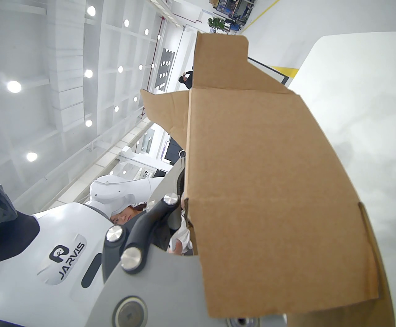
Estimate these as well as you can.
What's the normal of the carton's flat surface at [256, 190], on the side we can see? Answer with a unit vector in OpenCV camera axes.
(0.05, -0.51, -0.86)
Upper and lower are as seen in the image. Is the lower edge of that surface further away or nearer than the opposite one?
Nearer
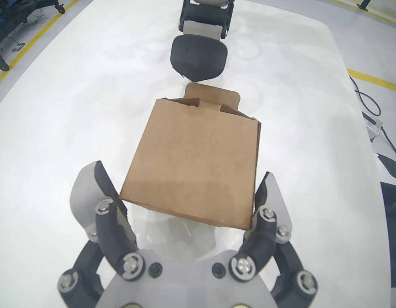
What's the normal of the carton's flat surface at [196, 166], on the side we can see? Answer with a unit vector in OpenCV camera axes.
(0.09, -0.42, -0.90)
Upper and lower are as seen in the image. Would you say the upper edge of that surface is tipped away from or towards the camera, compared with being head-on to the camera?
Away
